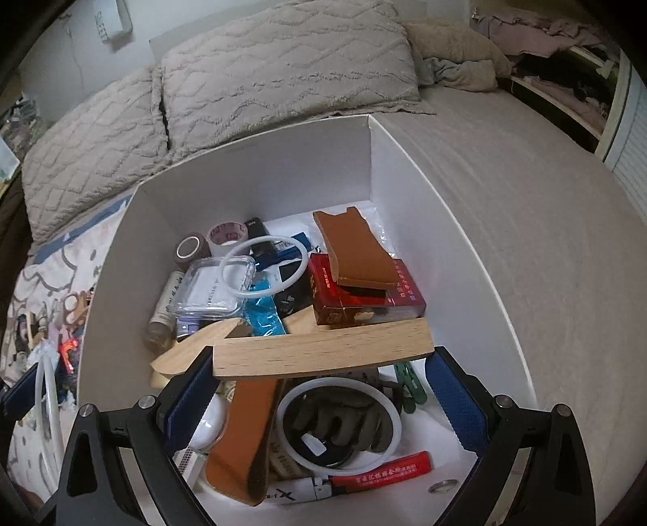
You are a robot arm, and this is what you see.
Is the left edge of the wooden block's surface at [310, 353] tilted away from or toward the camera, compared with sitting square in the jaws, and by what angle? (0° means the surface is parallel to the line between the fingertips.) 0°
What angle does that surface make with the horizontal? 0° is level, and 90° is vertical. 9°
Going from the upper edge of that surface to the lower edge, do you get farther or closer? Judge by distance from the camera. closer
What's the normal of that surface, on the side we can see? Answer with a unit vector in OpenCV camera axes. x=0.00, y=-0.60, z=-0.80
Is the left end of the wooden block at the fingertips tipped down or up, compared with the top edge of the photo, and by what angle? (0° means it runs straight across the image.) down by 7°
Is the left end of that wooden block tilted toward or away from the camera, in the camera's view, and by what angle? toward by 2°
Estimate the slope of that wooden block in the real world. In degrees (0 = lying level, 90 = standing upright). 9°
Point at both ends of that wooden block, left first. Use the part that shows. [212, 361] and [431, 333]
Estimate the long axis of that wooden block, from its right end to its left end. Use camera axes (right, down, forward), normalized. x=-0.99, y=0.11, z=-0.08
